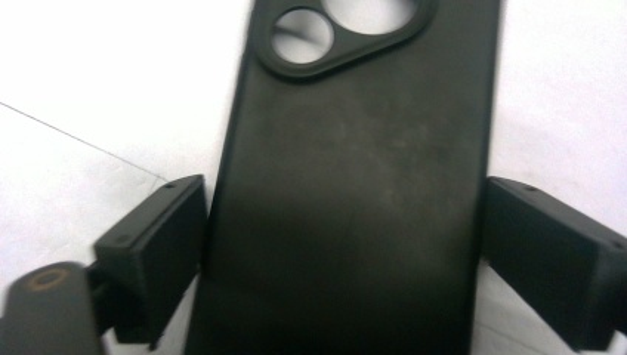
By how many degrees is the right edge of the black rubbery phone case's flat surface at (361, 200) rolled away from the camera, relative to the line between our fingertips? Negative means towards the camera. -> -3
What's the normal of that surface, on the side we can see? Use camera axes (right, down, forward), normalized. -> x=-0.05, y=-0.13, z=-0.99
